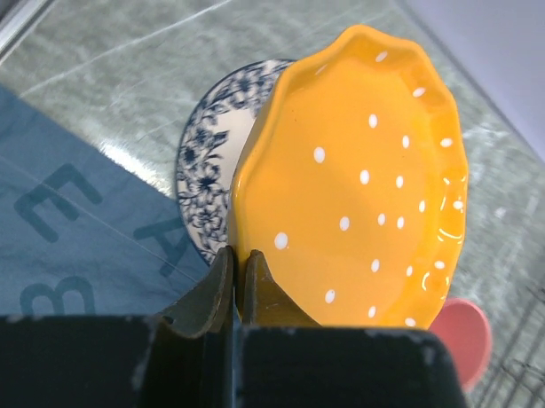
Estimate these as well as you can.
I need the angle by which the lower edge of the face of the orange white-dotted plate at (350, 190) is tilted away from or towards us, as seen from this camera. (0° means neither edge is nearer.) 7° away from us.
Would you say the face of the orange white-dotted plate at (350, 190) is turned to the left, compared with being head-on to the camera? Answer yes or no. No.
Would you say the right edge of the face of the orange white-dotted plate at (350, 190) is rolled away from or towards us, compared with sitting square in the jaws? Away from us.
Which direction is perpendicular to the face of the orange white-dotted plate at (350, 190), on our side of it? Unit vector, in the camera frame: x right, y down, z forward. x=0.57, y=0.11, z=-0.82
